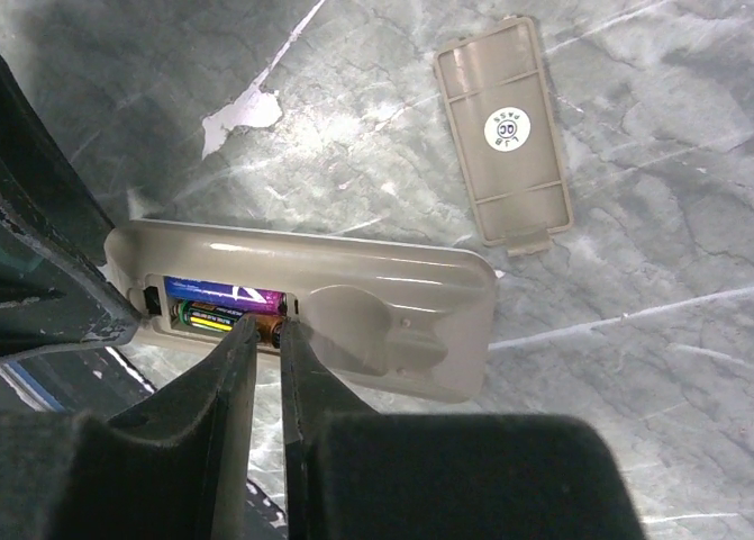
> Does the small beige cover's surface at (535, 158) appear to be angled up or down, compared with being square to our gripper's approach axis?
up
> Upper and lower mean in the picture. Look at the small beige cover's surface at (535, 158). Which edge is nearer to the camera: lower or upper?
upper
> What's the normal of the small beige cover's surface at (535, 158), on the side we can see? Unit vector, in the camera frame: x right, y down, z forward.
x=-0.19, y=0.41, z=-0.89
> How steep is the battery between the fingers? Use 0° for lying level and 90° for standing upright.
0°
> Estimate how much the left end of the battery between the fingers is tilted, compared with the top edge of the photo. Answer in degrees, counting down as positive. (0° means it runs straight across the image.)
-9
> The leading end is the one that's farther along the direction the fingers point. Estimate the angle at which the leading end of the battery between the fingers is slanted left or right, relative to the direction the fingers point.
left by 72°
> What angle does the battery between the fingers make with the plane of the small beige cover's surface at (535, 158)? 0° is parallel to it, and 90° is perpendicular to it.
1°
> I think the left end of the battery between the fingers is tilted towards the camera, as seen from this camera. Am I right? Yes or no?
no
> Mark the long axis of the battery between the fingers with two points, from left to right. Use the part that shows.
(163, 285) and (286, 305)
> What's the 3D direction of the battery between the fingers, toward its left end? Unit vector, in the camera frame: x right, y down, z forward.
x=-0.98, y=-0.13, z=0.16
